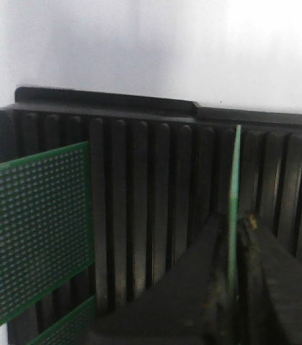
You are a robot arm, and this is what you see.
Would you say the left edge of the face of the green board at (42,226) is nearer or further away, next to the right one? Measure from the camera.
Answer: nearer
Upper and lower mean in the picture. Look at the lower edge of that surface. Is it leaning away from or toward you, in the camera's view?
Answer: away
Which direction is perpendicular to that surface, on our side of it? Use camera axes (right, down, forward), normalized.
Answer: (0.81, 0.19, -0.56)
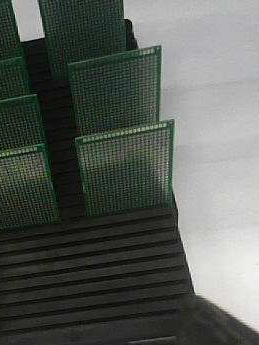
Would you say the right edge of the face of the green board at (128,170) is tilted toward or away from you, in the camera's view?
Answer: away
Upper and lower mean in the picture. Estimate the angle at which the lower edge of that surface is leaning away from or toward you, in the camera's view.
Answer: 47° away
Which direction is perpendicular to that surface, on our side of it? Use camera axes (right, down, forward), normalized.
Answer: (0.22, 0.72, -0.66)
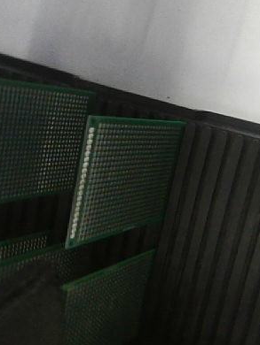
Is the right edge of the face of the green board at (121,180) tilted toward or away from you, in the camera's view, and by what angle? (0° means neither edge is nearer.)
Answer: 54° away
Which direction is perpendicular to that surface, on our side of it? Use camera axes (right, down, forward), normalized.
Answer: (0.79, 0.28, -0.55)
